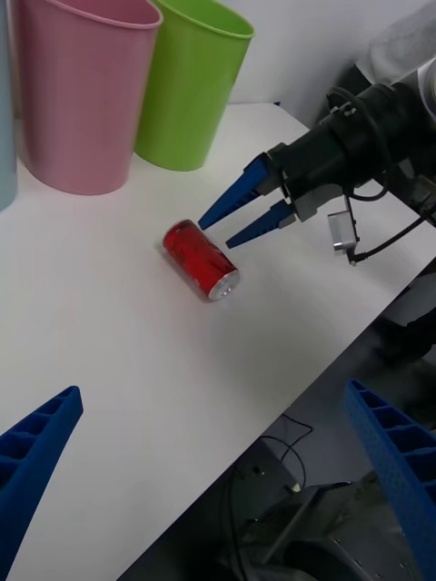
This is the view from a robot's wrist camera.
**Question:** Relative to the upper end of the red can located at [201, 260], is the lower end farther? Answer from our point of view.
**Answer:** no

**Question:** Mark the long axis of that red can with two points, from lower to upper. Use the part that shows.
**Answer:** [229, 291] and [172, 227]

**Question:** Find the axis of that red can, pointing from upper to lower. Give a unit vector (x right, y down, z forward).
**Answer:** [0.62, 0.71, -0.34]

